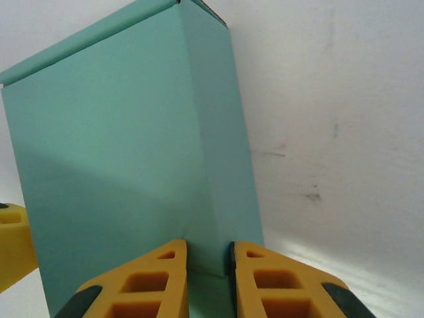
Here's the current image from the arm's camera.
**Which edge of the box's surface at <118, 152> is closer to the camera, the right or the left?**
right

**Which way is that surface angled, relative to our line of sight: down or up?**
down

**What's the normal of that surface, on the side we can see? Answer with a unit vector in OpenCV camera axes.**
[-0.43, 0.15, -0.89]

